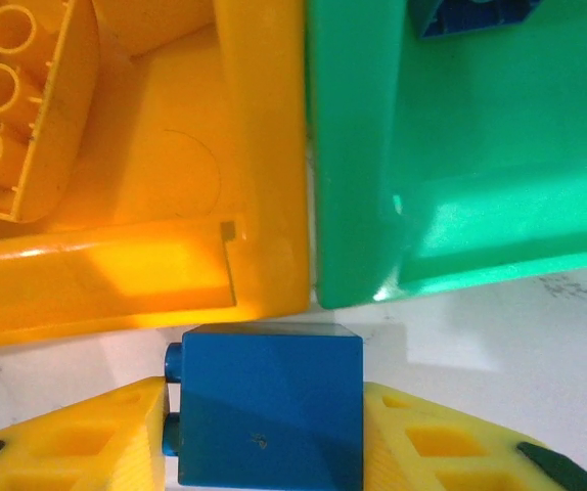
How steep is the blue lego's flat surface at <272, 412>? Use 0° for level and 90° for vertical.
5 degrees
